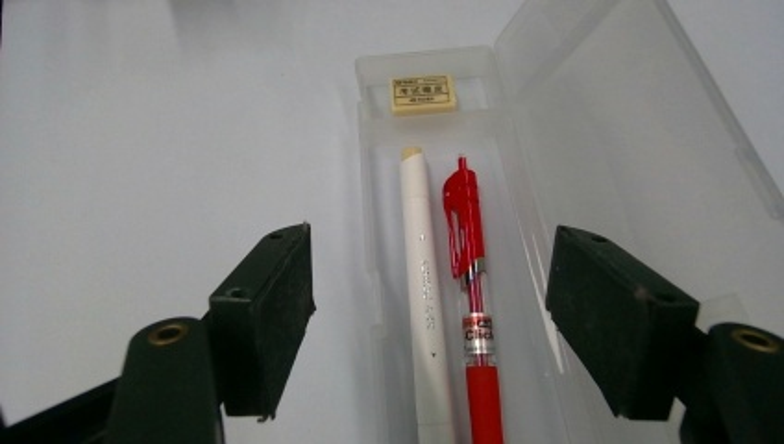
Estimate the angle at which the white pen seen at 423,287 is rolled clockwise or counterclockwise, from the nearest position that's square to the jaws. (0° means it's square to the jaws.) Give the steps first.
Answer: Ends: upper 410,148; lower 437,443
Axis, lower to upper (right, down, forward): x=-0.05, y=-0.90, z=0.43
Fingers: x=-0.01, y=-0.31, z=0.95
Result: 4° CCW
